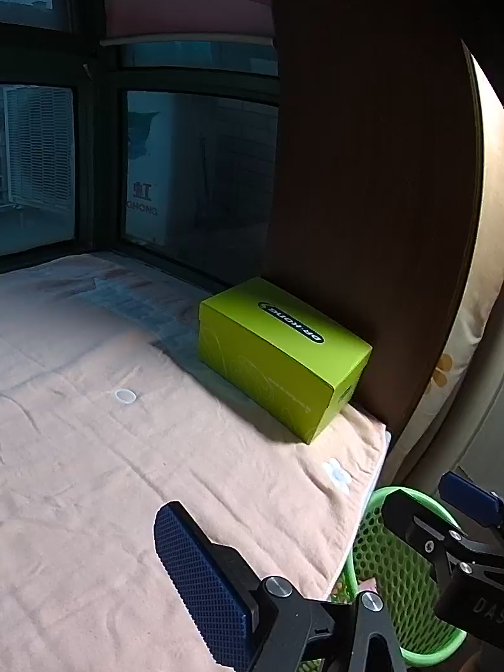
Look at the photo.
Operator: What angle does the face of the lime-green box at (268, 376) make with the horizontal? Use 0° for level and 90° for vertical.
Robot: 83°
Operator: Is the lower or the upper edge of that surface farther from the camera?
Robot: the lower edge
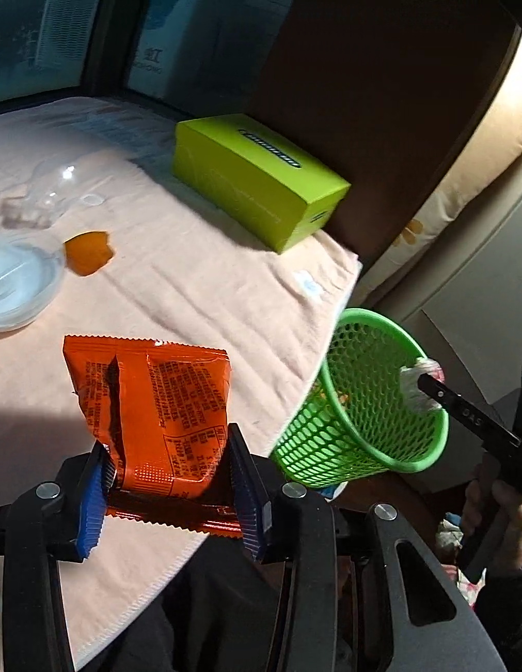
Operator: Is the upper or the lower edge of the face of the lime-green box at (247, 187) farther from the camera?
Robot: the lower edge
